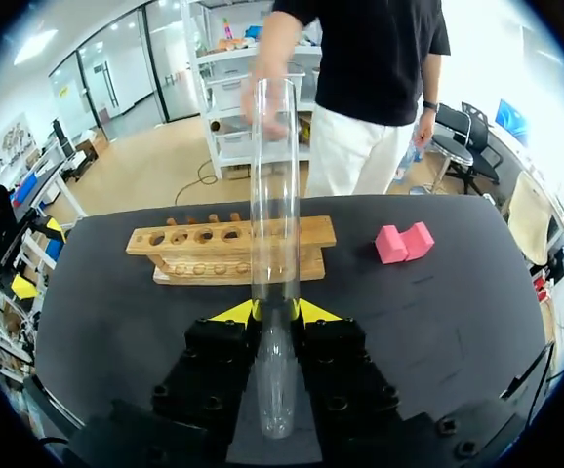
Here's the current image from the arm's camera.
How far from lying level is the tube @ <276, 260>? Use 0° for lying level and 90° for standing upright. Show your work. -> Ends: lower <279, 438>; upper <276, 79>
Axis, upper to lower (right, down, forward): (0.01, 1.00, -0.09)
Up: (-0.02, -0.60, -0.80)
Result: 31 degrees
